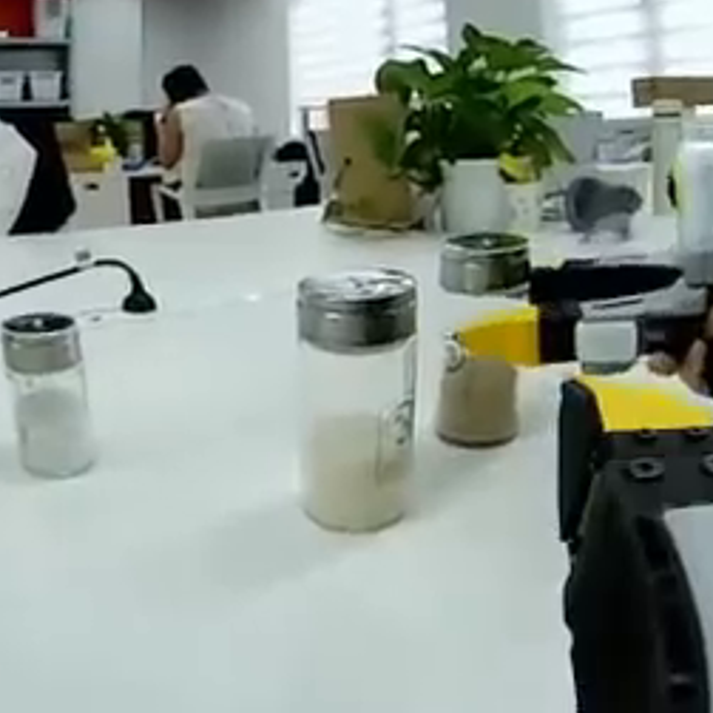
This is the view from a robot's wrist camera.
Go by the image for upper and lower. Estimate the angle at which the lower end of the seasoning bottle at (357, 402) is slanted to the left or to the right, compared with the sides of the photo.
To the left by 1°.
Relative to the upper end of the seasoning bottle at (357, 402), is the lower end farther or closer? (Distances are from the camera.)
Farther.
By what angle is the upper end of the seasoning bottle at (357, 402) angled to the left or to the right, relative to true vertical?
0°.
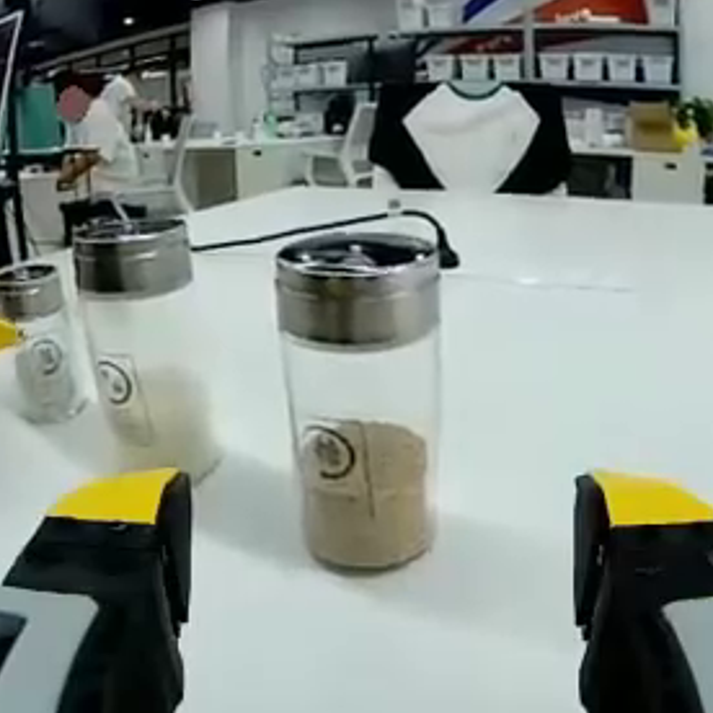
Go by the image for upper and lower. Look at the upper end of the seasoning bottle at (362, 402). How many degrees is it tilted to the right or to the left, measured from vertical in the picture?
To the left by 3°.
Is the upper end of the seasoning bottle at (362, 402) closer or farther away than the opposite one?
Closer.
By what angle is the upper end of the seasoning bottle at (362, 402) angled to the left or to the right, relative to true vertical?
To the left by 1°.
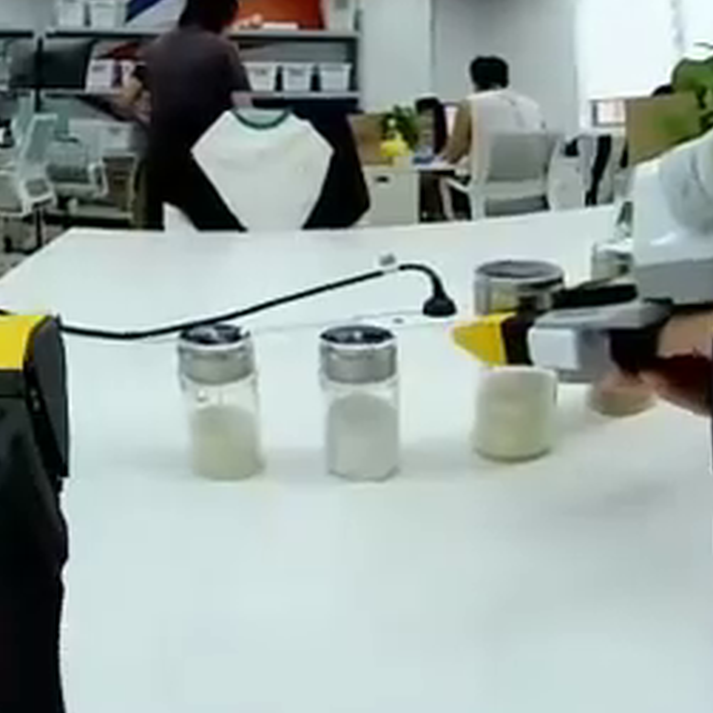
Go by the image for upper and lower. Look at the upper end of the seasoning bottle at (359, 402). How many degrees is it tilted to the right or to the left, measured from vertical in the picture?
To the left by 3°.
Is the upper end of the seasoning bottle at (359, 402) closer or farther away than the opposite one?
Closer.
